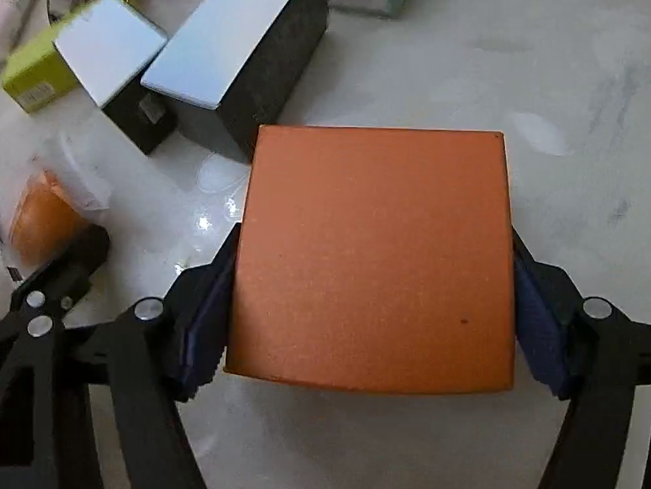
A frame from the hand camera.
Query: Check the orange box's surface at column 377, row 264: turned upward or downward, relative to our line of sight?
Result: Up.
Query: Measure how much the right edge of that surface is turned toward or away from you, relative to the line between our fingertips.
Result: Toward by 3 degrees.
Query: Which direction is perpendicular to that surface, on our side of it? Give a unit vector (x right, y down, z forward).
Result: x=-0.15, y=-0.25, z=-0.95
